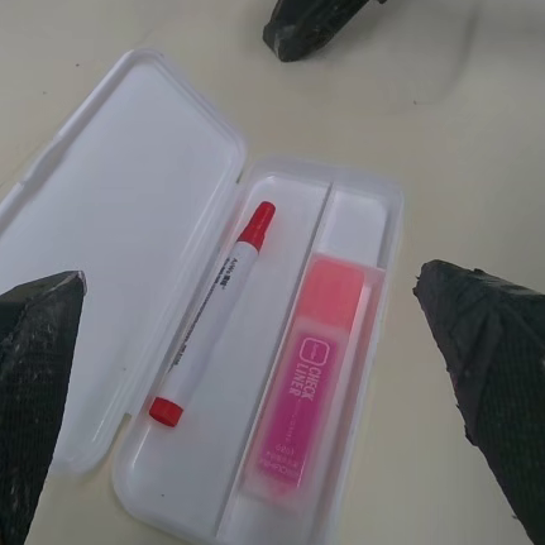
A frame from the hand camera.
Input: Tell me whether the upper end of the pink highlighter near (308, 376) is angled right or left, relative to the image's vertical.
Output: right
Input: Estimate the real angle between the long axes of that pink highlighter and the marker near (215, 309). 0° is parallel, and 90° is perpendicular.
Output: 3°
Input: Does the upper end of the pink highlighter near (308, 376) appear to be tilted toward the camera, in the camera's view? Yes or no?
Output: no
